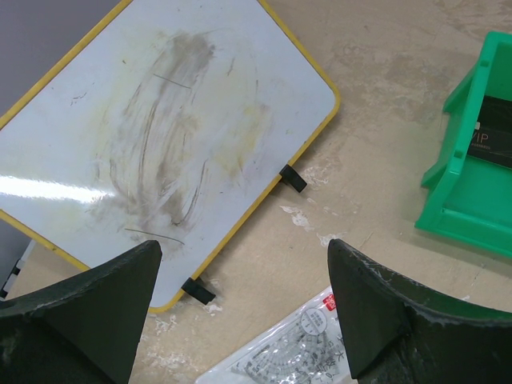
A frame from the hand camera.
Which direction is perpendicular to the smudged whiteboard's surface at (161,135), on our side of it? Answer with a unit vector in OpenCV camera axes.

[0.31, 0.12, -0.94]

